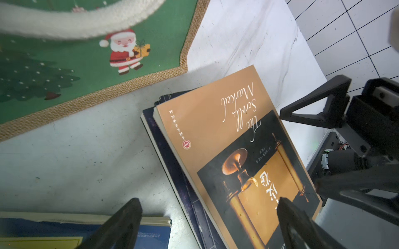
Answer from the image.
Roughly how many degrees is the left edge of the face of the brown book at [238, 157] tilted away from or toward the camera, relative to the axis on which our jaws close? Toward by 28°.
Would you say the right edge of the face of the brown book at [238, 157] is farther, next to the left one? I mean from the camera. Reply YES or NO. YES
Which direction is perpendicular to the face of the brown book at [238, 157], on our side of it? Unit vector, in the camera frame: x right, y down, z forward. [0.42, -0.20, -0.89]
